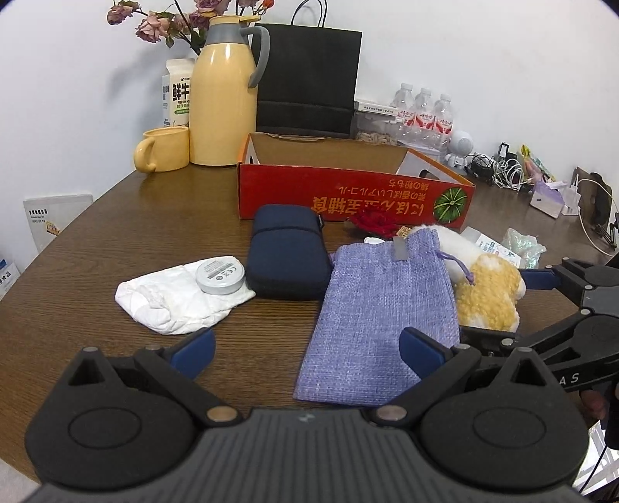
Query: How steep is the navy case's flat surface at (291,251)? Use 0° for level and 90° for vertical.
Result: 5°
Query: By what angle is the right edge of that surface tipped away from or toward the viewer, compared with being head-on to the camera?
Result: away by 6°
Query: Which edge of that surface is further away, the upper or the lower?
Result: upper
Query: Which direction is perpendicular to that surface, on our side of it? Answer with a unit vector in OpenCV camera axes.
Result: x=0.10, y=-0.79, z=-0.60
